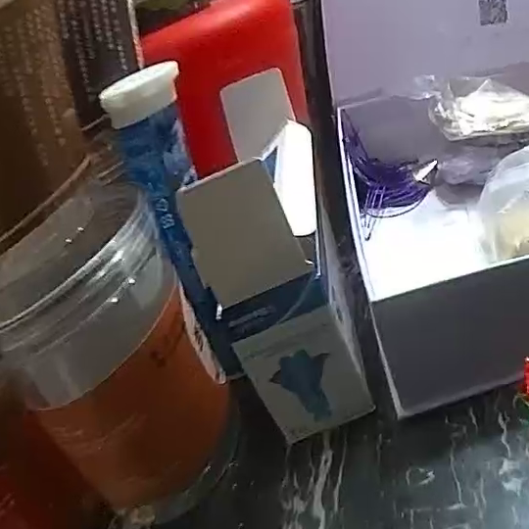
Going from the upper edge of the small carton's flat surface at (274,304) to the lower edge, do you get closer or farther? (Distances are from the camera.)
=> Farther
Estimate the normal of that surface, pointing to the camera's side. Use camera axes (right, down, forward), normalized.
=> (0.01, 0.51, -0.86)
